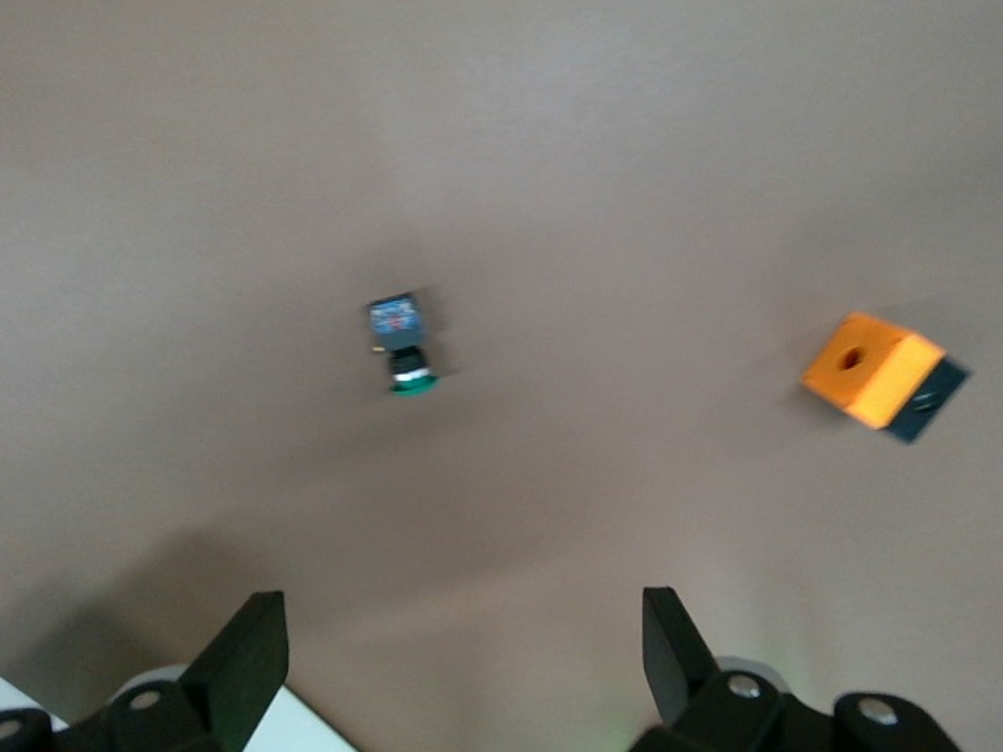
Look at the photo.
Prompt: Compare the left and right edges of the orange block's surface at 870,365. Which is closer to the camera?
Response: The right edge.

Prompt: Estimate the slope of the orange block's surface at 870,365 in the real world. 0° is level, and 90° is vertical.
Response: 90°.

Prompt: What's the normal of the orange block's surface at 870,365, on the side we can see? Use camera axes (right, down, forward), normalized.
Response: [-0.87, -0.46, -0.19]

